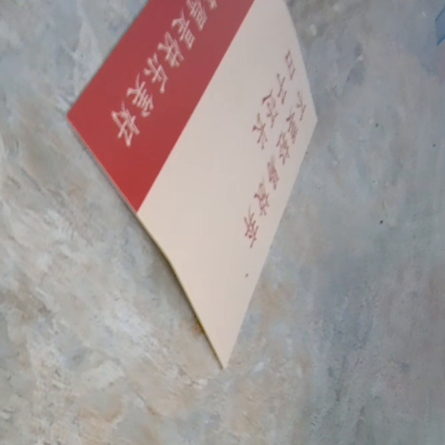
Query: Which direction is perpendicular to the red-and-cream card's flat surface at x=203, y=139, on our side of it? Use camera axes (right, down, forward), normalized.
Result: [0.86, -0.25, -0.45]
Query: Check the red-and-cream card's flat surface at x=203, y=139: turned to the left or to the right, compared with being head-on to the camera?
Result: Right
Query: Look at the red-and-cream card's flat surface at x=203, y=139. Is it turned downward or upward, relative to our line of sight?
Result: Up
